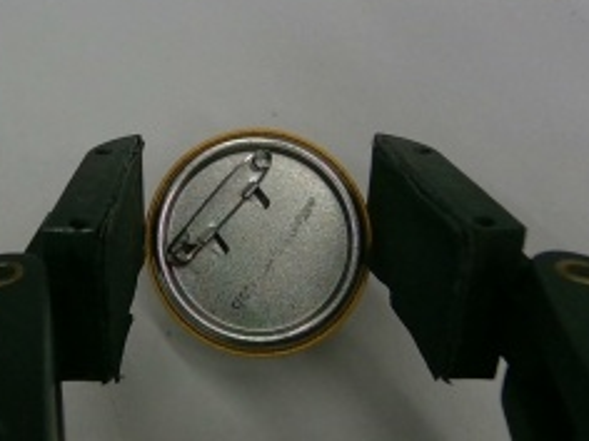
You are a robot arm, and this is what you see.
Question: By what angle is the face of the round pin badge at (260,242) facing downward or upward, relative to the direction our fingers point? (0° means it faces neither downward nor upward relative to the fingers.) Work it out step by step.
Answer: Normal (right, down, forward): (0.08, -0.14, -0.99)
Fingers: (-0.14, -0.44, 0.89)
Result: 34° upward

